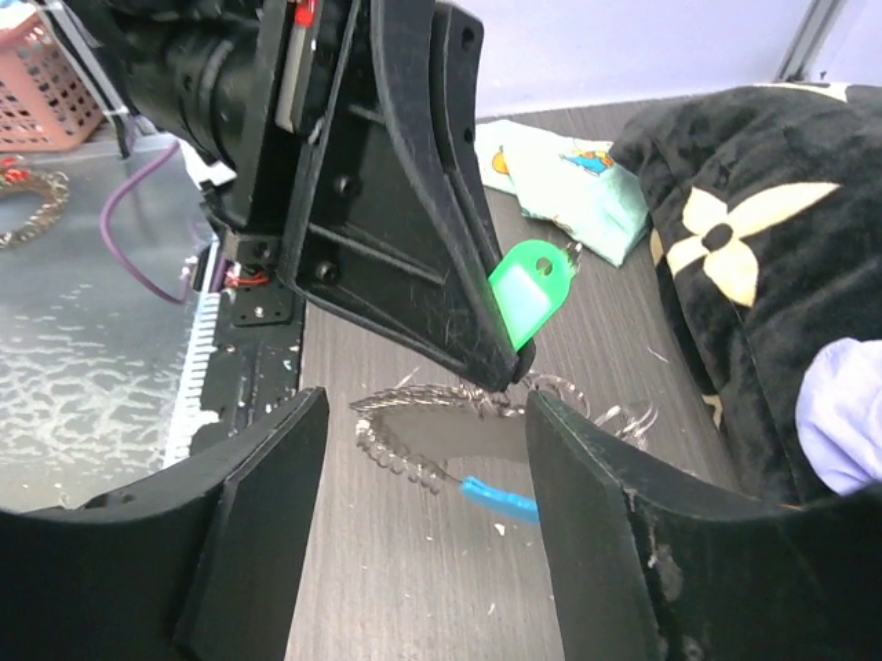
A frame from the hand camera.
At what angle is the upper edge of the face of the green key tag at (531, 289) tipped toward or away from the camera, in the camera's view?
5° toward the camera
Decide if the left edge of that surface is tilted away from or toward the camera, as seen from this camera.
Away from the camera
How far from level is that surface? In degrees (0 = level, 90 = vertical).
50°
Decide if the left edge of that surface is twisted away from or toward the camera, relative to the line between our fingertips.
Away from the camera
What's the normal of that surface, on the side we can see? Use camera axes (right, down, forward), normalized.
x=-0.54, y=0.14, z=-0.83
